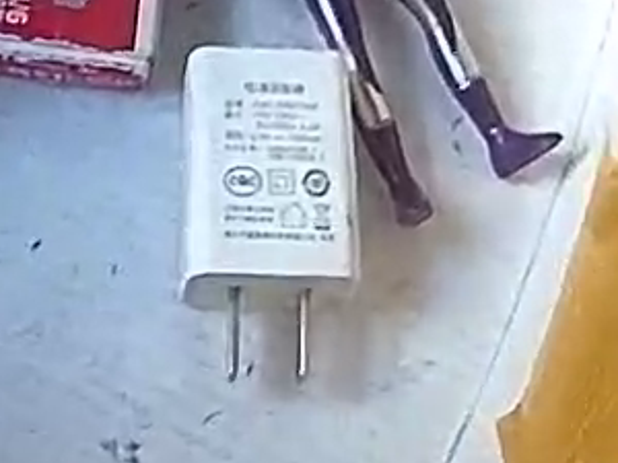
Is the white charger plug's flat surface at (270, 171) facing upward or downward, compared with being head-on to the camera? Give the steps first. Normal (right, down, forward): (0.16, -0.31, -0.94)
Result: Up.
